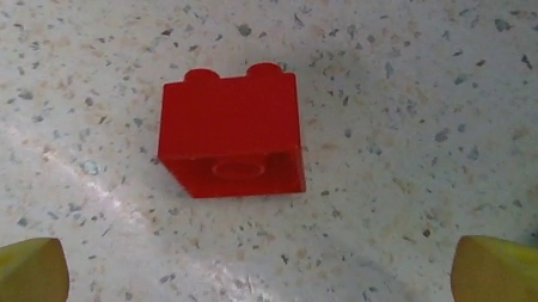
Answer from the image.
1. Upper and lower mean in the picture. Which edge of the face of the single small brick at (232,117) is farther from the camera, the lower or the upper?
the upper edge
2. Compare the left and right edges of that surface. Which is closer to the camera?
the right edge
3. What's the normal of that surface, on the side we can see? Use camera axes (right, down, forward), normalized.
(-0.08, -0.35, -0.93)
